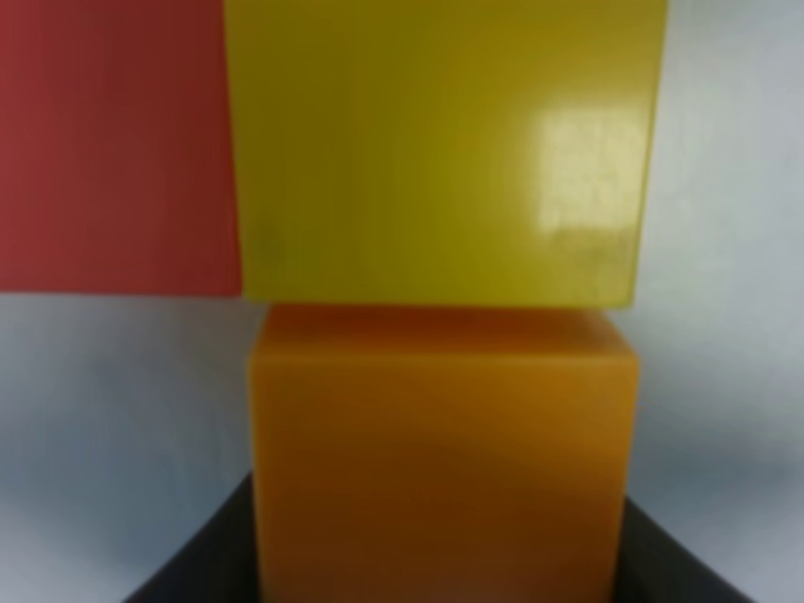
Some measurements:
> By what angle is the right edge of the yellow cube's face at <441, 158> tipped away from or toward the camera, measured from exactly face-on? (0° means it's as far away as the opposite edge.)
away from the camera by 3 deg
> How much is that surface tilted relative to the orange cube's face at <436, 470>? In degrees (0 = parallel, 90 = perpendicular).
3 deg
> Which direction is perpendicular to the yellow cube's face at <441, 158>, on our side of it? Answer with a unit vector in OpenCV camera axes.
[0.01, 0.27, -0.96]
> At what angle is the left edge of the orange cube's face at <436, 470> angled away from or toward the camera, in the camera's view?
toward the camera by 4 deg
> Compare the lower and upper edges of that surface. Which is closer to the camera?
the upper edge
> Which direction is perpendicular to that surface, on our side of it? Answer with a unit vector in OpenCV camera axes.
[0.03, 0.31, -0.95]
